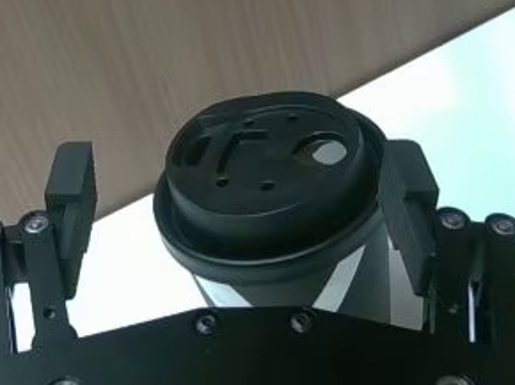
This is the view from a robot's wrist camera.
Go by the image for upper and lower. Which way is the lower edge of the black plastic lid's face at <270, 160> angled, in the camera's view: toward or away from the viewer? Toward.
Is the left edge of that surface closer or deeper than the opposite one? Deeper.
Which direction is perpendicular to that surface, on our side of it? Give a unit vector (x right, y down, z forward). [-0.22, -0.74, -0.63]
